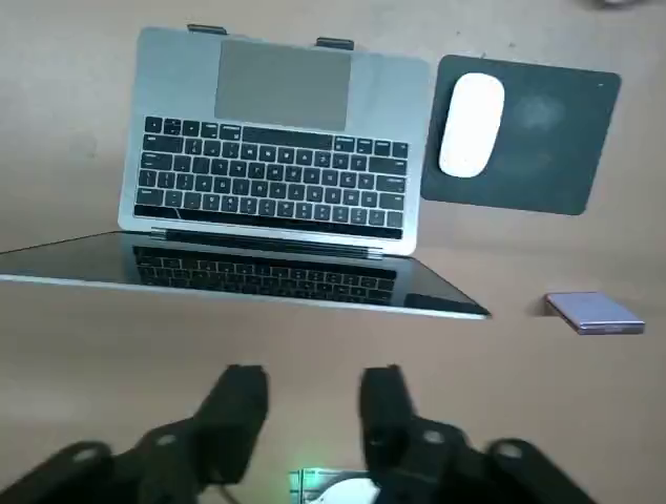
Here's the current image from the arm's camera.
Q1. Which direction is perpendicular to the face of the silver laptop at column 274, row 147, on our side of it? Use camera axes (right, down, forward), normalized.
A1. (0.04, -0.02, -1.00)

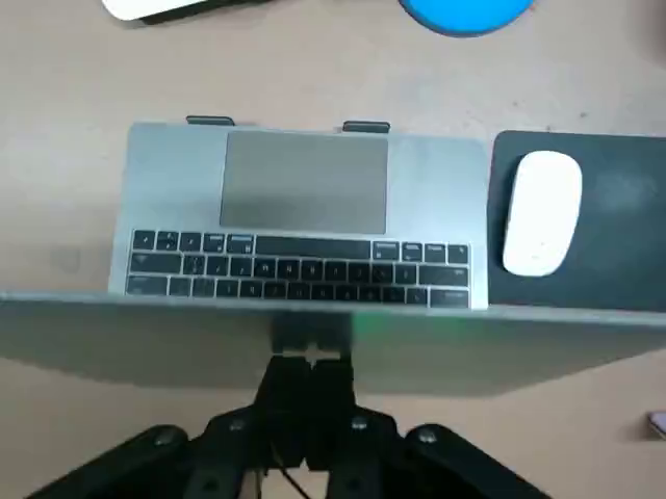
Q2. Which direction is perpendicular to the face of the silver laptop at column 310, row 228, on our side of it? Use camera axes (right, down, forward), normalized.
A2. (0.02, -0.13, -0.99)

